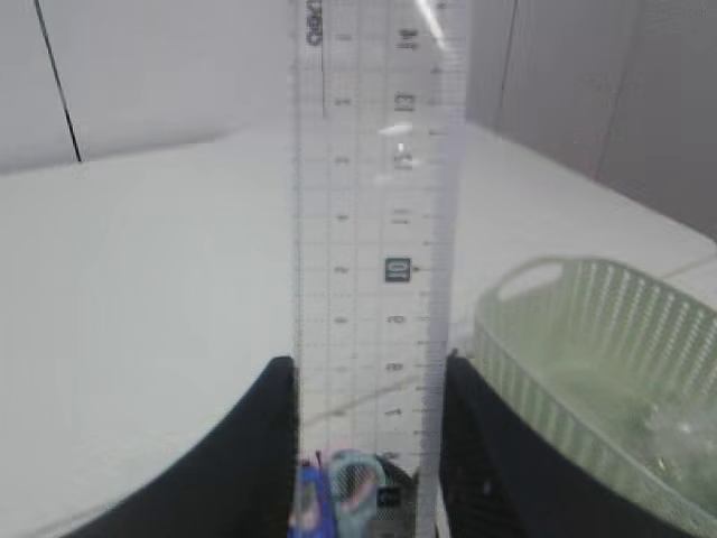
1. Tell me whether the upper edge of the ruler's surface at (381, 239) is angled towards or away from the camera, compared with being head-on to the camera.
Towards the camera.
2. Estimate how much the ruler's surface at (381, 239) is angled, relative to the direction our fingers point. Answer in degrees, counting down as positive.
-8
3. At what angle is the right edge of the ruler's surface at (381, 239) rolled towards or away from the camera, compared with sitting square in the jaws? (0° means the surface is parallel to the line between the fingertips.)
0 degrees.
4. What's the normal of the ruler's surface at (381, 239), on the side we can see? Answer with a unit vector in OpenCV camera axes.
(-0.01, 0.26, -0.96)
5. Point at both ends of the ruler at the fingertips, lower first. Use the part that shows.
(376, 535) and (376, 0)
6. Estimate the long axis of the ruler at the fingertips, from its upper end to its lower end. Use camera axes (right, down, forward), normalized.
(0.01, 0.96, 0.26)
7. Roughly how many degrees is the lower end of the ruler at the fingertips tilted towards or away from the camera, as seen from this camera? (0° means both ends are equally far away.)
18 degrees away from the camera.
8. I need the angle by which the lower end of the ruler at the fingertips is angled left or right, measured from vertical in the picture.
0 degrees.
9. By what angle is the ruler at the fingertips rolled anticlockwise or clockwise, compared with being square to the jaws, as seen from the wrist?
1 degree anticlockwise.
